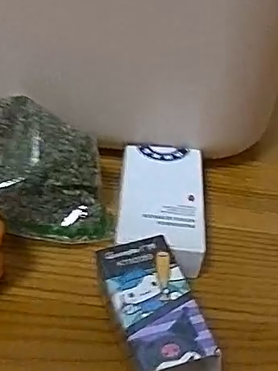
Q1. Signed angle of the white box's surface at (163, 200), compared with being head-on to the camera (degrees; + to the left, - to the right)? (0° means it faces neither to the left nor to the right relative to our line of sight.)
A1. -6

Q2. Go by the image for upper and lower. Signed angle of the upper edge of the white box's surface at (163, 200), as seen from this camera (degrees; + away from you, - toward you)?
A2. 50

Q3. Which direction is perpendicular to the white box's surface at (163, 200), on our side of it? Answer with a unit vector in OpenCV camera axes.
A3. [0.04, -0.78, -0.62]

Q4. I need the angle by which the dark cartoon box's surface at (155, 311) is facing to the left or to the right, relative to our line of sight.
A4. 0 degrees

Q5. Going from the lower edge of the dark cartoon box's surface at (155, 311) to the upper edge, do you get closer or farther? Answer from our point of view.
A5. farther

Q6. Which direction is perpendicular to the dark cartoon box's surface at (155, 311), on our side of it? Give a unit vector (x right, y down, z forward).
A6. [-0.01, -0.76, -0.65]

